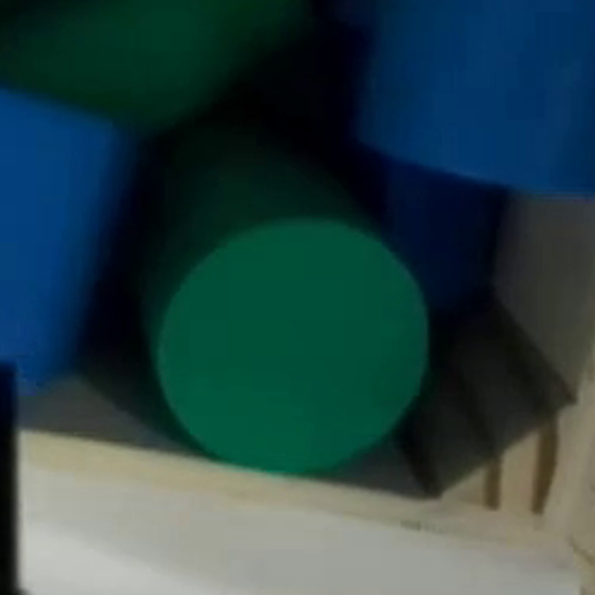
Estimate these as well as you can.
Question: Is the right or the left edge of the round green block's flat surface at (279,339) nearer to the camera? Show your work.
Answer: Normal (right, down, forward): [0.21, 0.38, -0.90]
Result: left

